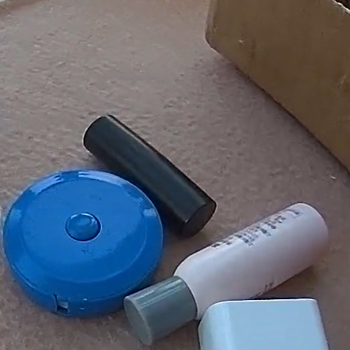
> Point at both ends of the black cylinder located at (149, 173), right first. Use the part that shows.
(206, 224) and (90, 124)
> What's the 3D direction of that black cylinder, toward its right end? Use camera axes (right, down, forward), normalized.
(0.70, 0.60, -0.39)
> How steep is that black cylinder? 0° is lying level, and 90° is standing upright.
0°
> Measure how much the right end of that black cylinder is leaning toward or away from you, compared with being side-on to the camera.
Toward me by 26°
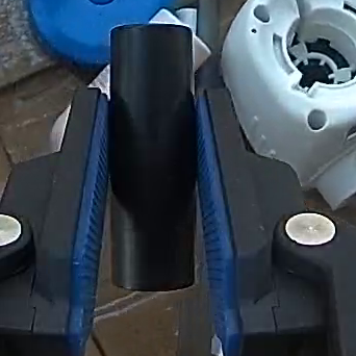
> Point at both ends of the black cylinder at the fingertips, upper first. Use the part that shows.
(148, 25) and (155, 291)
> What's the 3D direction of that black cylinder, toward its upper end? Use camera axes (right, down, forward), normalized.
(-0.03, -0.99, -0.12)
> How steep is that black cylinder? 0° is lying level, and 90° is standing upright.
14°
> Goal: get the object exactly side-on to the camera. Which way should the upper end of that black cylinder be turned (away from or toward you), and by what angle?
Turn it away from me by 6°
